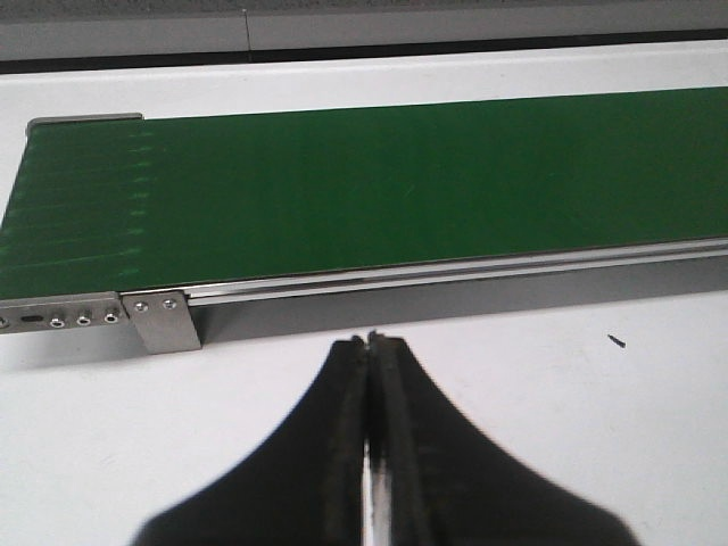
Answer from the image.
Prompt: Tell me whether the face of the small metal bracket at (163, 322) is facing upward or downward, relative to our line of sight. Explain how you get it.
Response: Normal (right, down, forward): [0.16, 0.80, -0.58]
Result: Down

